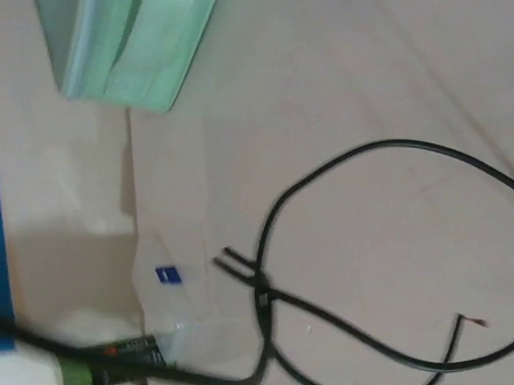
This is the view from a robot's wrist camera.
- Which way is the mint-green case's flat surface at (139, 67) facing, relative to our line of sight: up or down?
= Down
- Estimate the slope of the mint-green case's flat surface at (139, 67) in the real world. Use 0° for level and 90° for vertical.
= 89 degrees
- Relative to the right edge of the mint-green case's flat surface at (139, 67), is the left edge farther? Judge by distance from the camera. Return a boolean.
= False
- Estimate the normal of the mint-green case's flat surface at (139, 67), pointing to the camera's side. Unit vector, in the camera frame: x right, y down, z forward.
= (0.21, 0.90, -0.38)
